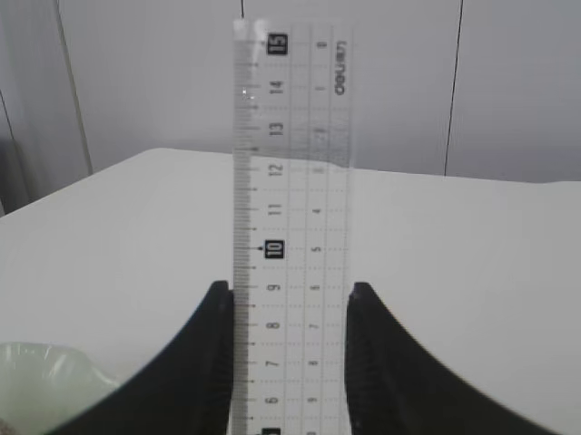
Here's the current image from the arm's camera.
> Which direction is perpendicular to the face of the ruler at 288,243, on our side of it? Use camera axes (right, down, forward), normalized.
[0.05, 0.17, -0.98]
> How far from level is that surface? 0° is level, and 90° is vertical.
74°
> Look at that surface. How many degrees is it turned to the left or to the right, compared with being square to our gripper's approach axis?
To the right by 2°
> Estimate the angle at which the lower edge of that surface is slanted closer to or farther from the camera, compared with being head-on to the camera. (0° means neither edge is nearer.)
Farther from the camera by 13°
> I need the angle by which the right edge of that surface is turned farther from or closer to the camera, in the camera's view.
Farther from the camera by 3°
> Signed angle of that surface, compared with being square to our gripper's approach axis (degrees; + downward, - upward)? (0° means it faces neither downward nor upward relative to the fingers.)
-17
